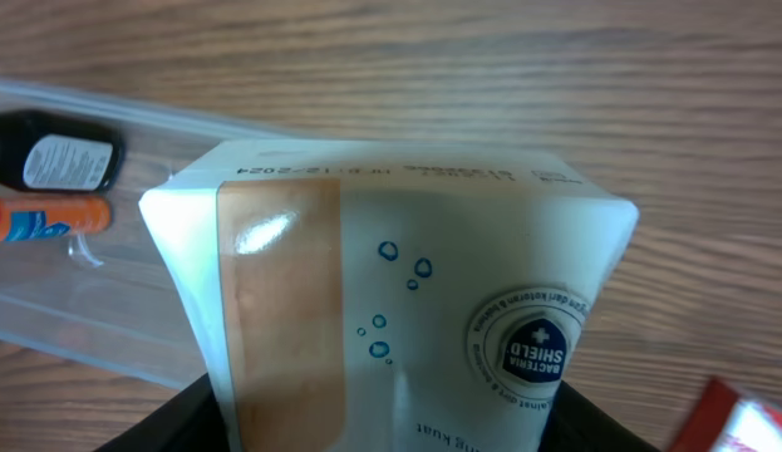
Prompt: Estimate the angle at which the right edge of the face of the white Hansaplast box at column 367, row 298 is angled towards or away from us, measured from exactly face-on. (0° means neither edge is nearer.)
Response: Towards us by 5 degrees

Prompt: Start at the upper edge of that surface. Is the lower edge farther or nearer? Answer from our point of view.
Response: Farther

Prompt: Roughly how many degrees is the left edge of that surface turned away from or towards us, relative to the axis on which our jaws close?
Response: Away from us by 3 degrees

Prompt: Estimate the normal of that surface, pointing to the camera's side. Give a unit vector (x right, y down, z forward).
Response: [-0.02, 0.35, -0.94]

